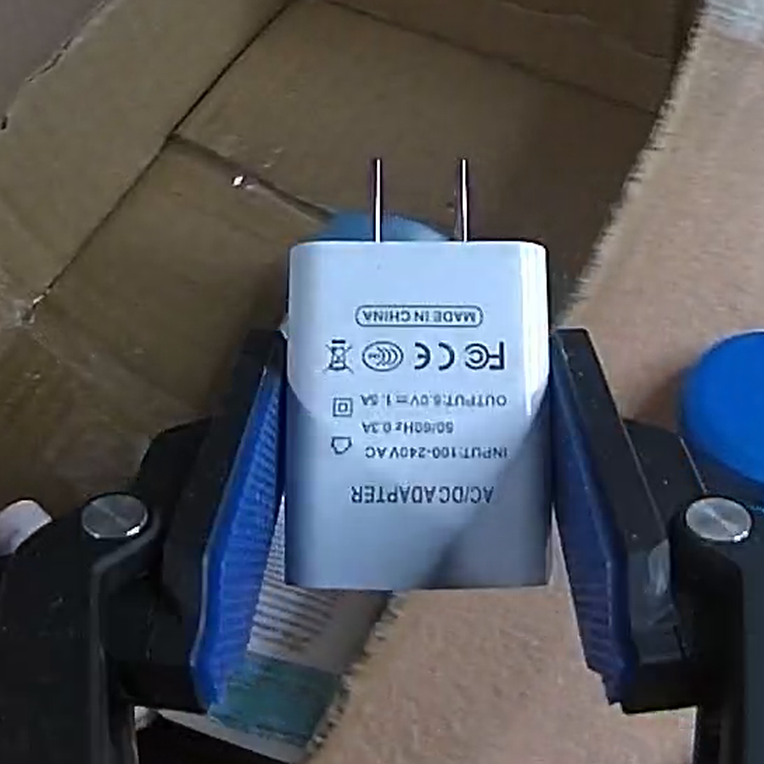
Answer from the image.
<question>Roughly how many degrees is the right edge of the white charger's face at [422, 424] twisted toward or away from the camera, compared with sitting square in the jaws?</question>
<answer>Toward by 1°.</answer>
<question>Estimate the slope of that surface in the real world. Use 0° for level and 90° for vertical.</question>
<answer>14°.</answer>
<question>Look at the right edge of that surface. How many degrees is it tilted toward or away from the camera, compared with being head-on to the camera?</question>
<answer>Toward by 1°.</answer>
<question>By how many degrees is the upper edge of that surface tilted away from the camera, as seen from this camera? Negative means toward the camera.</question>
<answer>6</answer>
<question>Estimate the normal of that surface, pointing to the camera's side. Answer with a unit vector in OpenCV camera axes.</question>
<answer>[-0.05, -0.16, -0.99]</answer>
